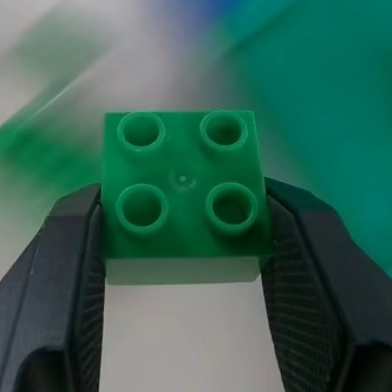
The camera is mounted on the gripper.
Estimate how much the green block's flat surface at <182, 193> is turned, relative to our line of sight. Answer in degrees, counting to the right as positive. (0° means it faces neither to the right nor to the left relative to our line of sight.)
0
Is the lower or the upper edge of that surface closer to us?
Lower
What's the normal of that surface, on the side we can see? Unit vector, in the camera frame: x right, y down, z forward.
[0.02, -0.39, -0.92]
